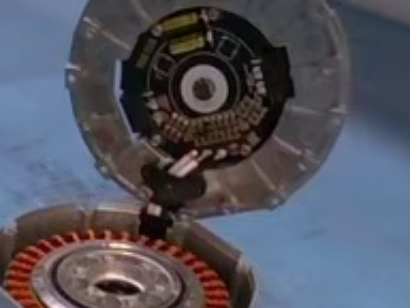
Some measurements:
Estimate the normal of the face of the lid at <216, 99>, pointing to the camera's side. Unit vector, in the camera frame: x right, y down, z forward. x=0.00, y=0.17, z=-0.99
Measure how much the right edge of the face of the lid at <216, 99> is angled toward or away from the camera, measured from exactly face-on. 1 deg away
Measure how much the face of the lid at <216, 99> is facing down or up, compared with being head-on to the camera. 7 deg down
